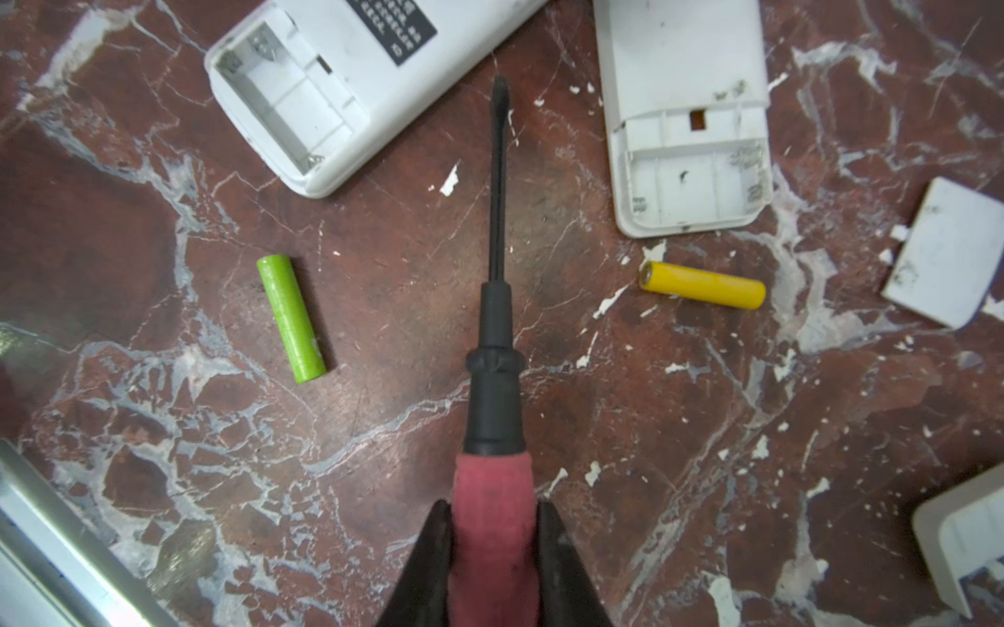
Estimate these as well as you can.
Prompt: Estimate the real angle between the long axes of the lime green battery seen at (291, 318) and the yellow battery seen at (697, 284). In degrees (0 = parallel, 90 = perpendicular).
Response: 61 degrees

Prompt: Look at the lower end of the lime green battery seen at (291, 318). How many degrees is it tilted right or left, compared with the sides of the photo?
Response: right by 18 degrees

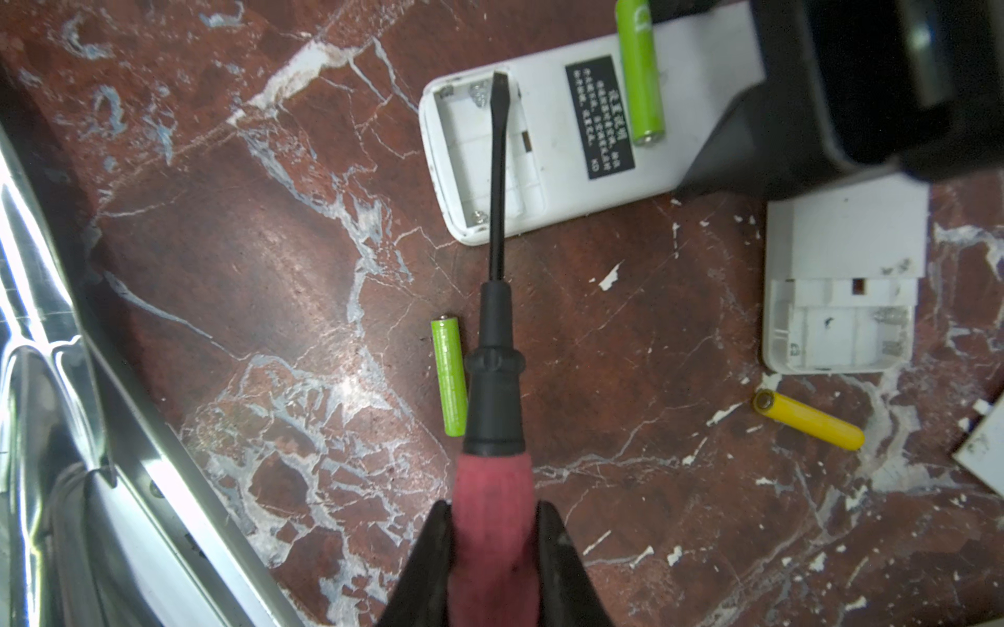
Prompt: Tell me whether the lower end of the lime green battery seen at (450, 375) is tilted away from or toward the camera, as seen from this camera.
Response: away

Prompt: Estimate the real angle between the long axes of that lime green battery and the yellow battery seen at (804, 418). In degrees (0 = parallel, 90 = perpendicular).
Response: 60 degrees

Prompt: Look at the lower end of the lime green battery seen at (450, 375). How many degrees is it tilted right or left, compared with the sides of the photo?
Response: right by 8 degrees

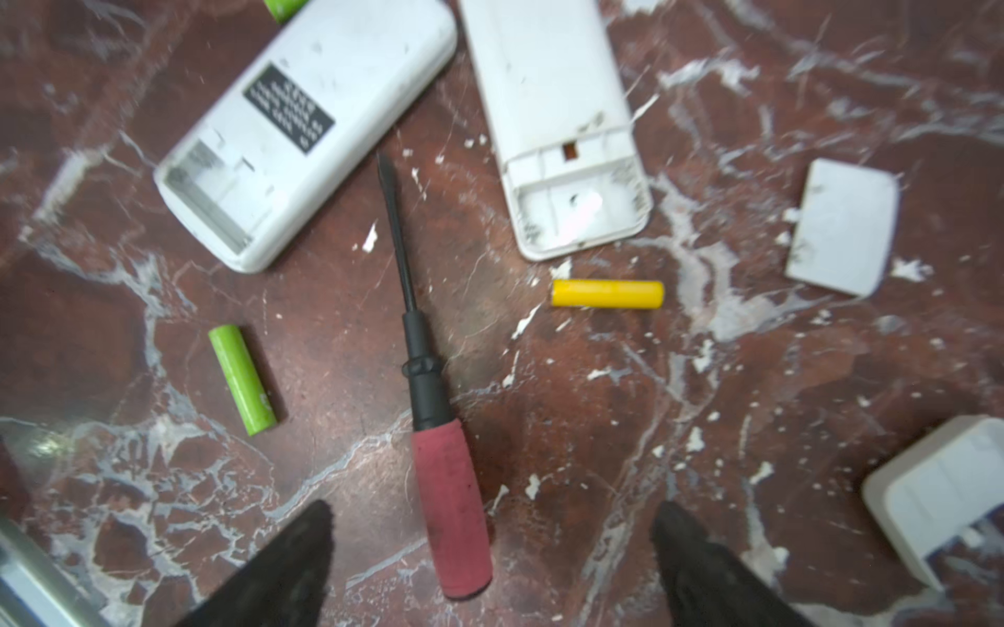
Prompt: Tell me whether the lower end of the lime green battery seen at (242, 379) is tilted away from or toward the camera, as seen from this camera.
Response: toward

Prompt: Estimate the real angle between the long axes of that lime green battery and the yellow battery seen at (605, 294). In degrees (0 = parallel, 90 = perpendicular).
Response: 60 degrees

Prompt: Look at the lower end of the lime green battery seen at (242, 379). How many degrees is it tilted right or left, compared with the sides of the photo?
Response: right by 23 degrees

